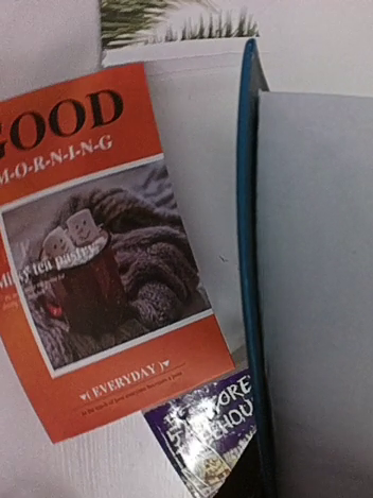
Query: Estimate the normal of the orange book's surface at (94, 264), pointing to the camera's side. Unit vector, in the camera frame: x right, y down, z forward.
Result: (0.14, -0.04, -0.99)
